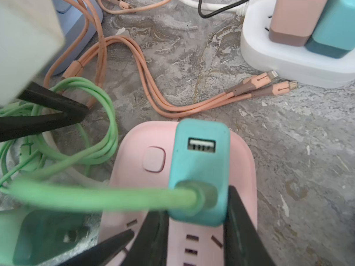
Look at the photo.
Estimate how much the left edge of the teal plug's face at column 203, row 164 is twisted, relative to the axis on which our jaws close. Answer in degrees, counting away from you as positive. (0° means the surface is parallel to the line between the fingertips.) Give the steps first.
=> Normal (right, down, forward): [-0.12, -0.16, -0.98]
Line between the fingertips: [1.00, 0.00, -0.05]
Result: 4
